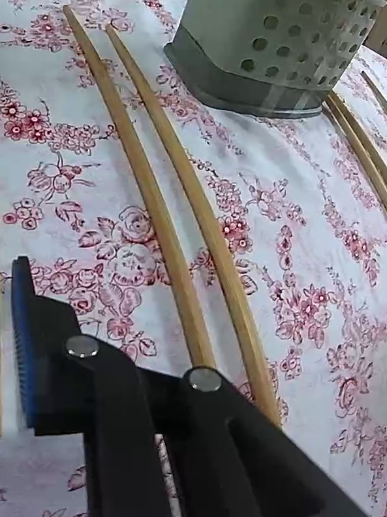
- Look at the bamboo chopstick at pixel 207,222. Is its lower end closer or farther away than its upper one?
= Closer
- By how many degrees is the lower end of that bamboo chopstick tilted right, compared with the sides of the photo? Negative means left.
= 22
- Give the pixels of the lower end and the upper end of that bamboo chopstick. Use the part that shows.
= 271,429 and 107,26
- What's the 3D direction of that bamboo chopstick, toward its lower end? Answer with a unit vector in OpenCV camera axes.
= (0.34, 0.89, -0.31)
